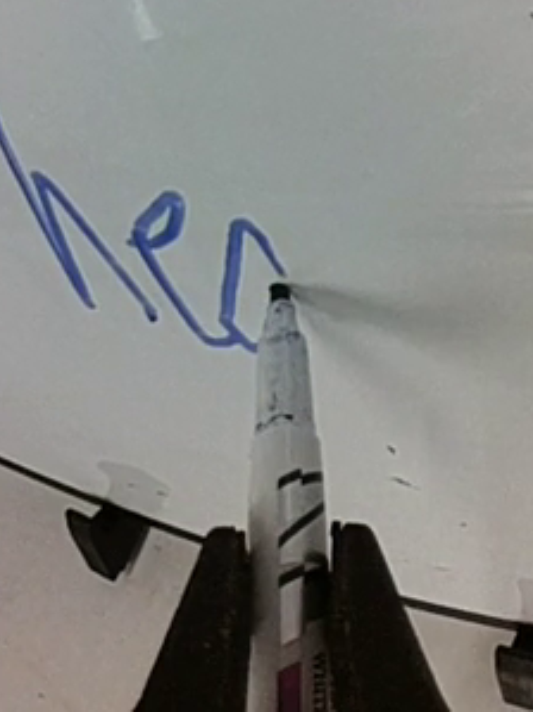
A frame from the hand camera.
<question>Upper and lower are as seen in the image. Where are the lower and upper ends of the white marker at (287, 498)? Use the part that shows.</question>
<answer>(293, 711) and (281, 284)</answer>
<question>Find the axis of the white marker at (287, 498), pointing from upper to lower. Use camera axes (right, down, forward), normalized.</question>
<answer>(0.00, 0.59, -0.81)</answer>
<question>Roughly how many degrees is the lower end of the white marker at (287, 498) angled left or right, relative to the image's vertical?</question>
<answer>right by 2 degrees</answer>
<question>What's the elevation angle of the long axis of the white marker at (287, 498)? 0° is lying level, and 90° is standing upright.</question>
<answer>27 degrees</answer>
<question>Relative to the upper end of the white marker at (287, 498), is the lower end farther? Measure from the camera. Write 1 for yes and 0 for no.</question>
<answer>0</answer>
